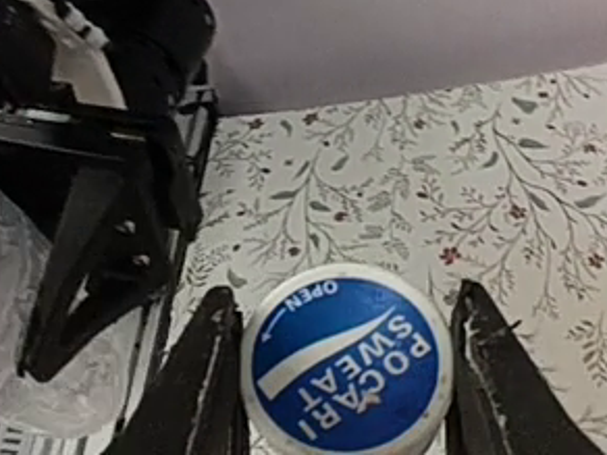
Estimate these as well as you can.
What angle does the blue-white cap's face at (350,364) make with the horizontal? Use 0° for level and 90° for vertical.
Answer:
26°.
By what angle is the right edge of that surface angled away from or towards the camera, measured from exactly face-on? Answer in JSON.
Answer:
{"direction": "towards", "degrees": 4}
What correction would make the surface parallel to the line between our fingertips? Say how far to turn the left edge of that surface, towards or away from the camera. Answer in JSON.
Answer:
{"turn": "towards", "degrees": 3}
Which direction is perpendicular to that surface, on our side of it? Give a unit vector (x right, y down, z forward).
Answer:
[-0.12, -0.26, -0.96]
